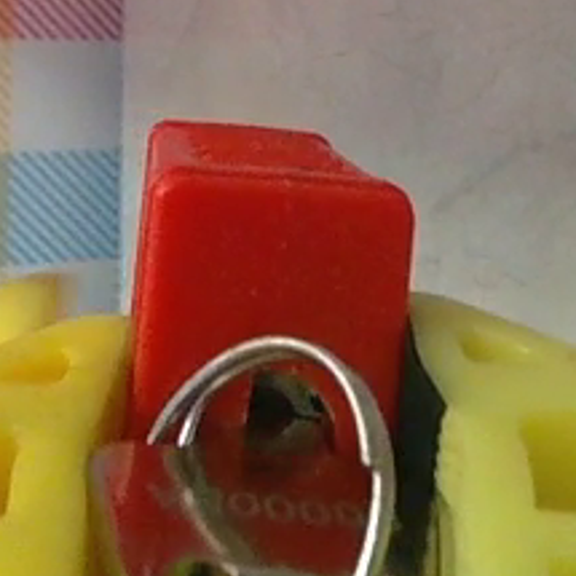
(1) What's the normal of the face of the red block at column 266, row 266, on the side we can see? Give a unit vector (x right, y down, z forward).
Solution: x=0.07, y=0.24, z=-0.97
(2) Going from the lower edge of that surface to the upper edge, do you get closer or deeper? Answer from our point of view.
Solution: closer
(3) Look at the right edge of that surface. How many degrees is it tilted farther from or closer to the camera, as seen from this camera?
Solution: farther from the camera by 3 degrees
